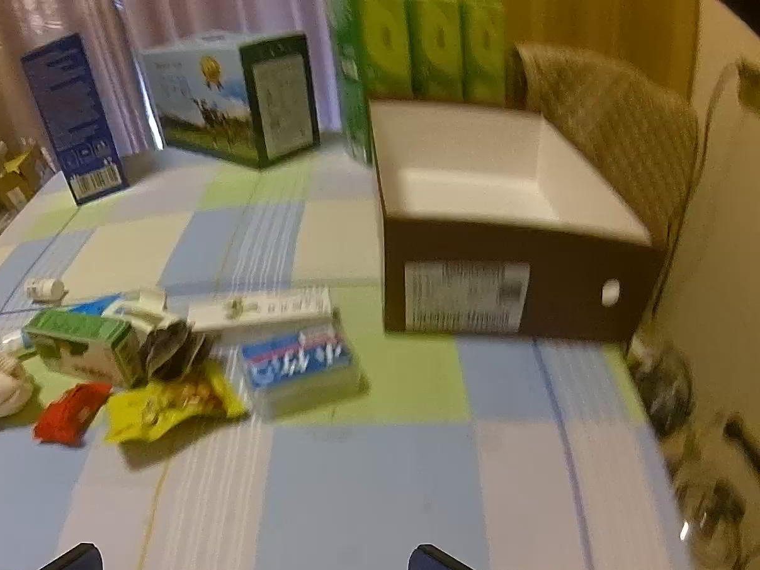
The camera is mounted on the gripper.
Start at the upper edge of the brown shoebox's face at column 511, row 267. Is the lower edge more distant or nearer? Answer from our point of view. More distant
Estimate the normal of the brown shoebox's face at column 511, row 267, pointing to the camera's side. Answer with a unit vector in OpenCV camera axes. x=0.04, y=0.60, z=-0.80
